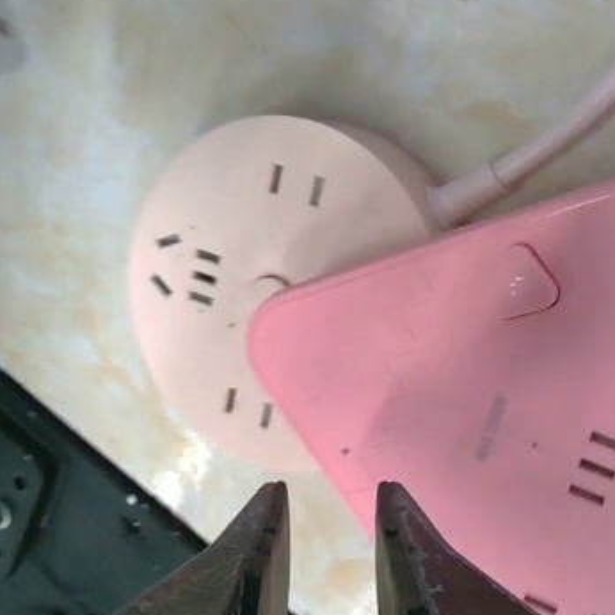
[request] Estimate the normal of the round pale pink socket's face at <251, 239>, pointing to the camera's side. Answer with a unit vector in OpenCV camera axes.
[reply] x=-0.45, y=0.14, z=-0.88
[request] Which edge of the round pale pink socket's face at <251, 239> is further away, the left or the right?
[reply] left
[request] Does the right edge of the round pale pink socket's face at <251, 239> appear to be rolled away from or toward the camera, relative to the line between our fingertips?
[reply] toward
